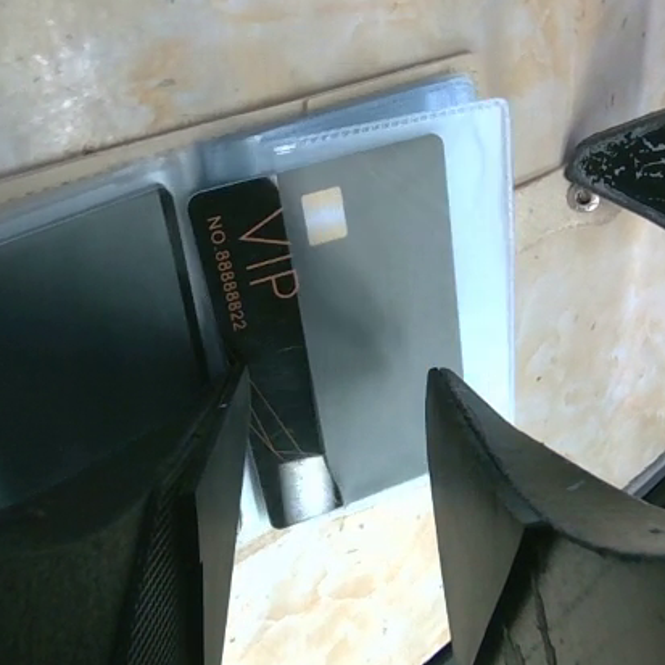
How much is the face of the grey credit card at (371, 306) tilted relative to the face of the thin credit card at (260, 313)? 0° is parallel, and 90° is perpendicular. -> 6 deg.
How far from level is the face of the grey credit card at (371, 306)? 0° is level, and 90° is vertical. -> 3 deg.
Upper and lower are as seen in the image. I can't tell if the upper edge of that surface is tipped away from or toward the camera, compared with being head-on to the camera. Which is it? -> Toward the camera.
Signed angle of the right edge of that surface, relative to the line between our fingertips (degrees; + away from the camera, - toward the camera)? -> 37
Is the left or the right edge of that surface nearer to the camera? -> The left edge.
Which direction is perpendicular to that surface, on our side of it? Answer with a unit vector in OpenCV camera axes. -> x=0.60, y=0.27, z=-0.75
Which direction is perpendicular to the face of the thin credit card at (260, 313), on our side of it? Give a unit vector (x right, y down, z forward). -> x=0.52, y=0.32, z=-0.79
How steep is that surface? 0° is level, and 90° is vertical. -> 8 deg.
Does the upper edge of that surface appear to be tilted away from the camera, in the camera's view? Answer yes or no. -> No.
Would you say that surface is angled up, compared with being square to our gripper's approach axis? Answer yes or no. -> Yes.
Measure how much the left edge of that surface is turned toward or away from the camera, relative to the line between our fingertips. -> 32 deg toward the camera.
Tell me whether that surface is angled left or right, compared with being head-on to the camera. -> Right.
